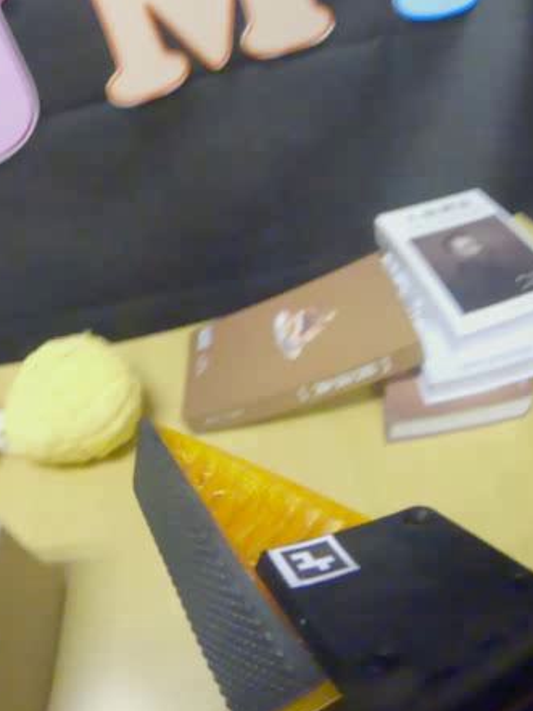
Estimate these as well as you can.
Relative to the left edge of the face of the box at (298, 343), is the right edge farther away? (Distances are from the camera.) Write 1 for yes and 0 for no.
0
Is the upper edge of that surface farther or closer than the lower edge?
farther
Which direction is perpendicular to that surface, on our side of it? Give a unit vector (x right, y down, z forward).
x=-0.40, y=-0.63, z=-0.67
